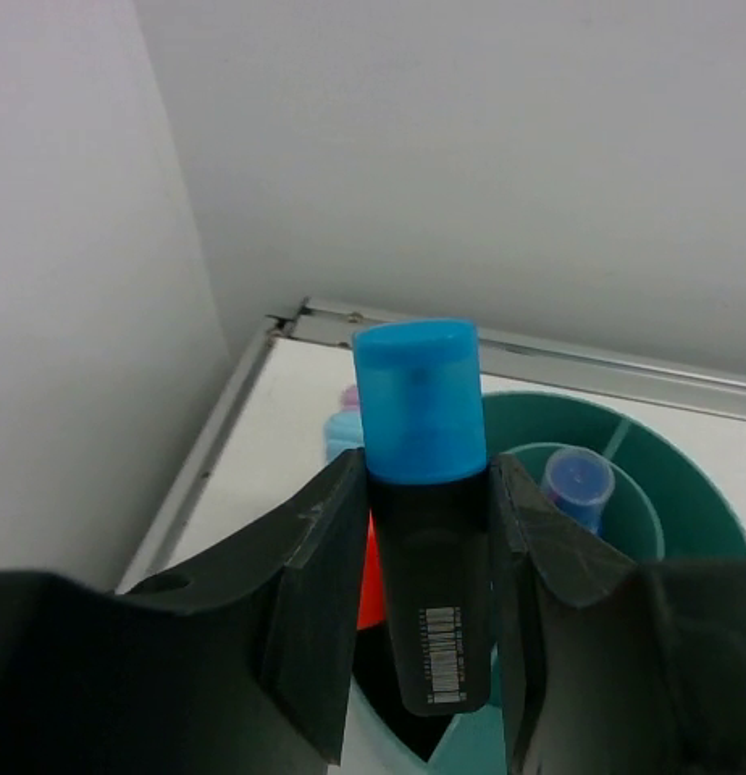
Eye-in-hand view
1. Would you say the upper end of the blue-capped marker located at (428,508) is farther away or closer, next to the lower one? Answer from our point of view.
closer
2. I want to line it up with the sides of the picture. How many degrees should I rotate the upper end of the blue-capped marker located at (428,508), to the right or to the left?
turn it 4° right
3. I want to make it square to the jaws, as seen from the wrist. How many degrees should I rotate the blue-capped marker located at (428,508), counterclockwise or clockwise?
turn it 3° CW
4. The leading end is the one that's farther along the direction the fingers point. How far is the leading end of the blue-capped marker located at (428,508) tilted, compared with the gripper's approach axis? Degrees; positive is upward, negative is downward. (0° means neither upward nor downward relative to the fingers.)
59
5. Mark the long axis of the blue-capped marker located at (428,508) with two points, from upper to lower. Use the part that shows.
(414,321) and (444,714)
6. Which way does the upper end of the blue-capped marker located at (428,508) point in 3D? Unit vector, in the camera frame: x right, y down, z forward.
(-0.09, -0.95, -0.31)
